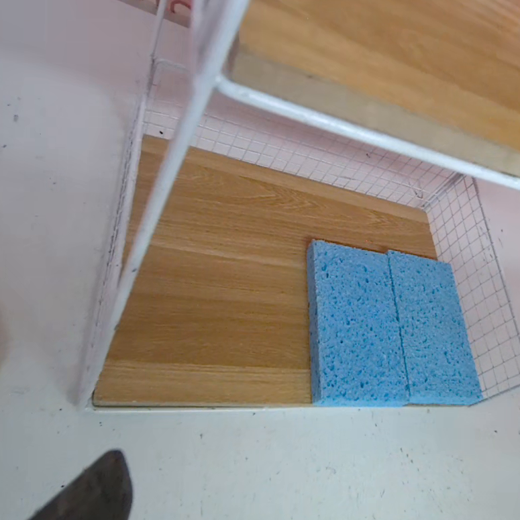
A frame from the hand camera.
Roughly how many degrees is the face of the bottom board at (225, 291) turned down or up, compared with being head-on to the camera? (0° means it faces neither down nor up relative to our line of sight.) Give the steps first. Normal (right, down, forward): x=0.36, y=-0.46, z=-0.81
Result: 25° up.
